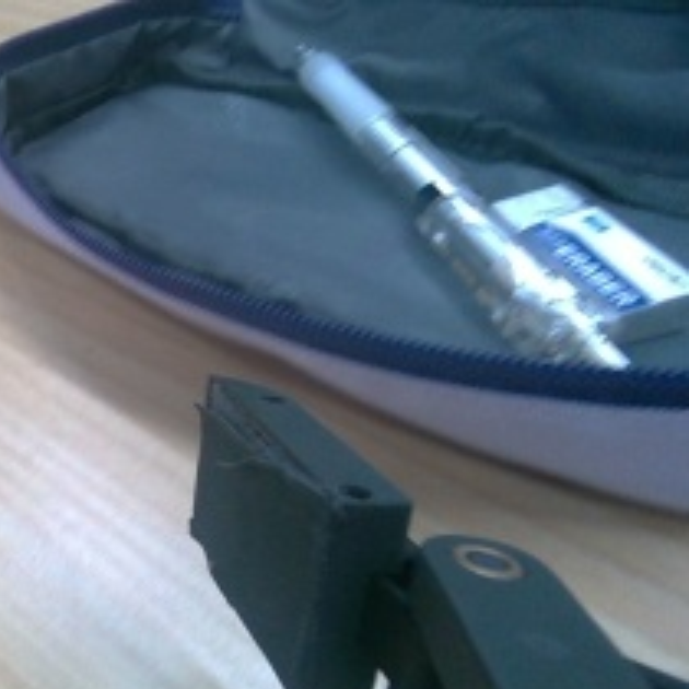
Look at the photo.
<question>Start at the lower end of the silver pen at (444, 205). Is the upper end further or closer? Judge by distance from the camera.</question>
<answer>further</answer>
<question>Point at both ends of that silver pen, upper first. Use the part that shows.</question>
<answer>(302, 48) and (600, 379)</answer>
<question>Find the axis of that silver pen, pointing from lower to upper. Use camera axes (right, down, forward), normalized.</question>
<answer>x=-0.42, y=-0.73, z=0.53</answer>
